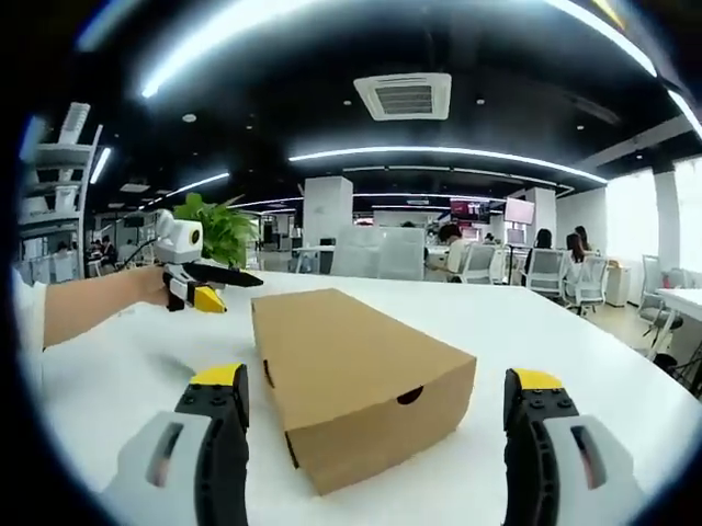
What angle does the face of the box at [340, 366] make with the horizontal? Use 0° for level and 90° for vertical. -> 1 deg.
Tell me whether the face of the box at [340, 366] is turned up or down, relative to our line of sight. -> Up.
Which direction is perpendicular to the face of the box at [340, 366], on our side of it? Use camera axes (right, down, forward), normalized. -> x=0.02, y=-0.99, z=-0.11
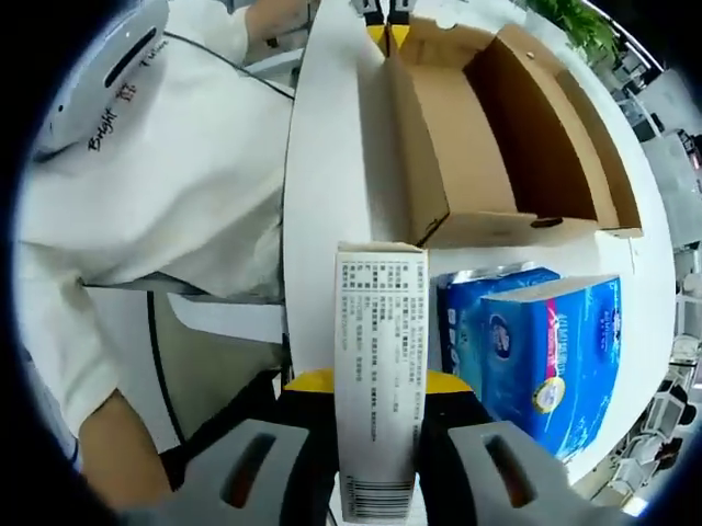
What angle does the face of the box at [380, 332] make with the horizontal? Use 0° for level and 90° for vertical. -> 3 deg.
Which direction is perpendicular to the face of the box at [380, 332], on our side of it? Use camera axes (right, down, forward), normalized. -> x=-0.10, y=-0.18, z=-0.98
